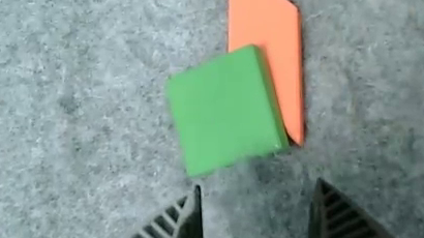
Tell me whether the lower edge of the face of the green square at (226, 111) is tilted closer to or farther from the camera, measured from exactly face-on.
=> Closer to the camera.
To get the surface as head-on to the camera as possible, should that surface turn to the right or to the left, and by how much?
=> Turn it to the right by 18 degrees.
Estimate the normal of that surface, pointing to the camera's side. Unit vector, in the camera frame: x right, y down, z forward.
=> (-0.33, -0.23, -0.92)
